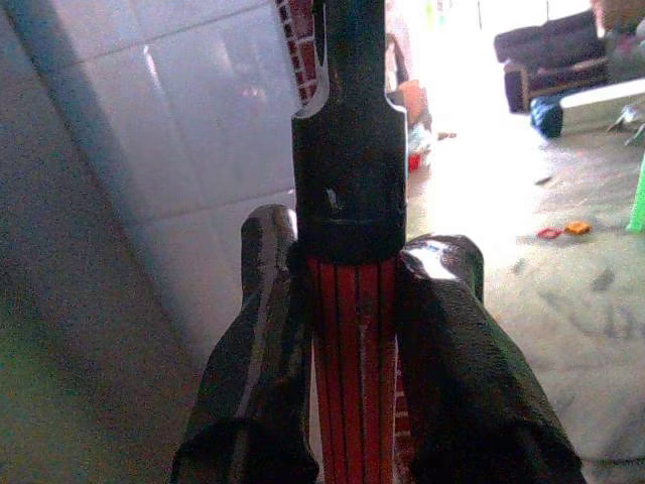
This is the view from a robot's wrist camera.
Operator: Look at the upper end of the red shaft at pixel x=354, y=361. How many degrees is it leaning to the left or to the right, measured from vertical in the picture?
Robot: 3° left
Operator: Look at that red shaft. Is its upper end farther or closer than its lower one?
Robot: closer
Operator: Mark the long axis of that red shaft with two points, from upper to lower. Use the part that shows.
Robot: x=349, y=256 and x=361, y=483
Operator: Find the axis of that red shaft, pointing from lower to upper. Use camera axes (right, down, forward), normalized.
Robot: (-0.07, -0.92, -0.38)
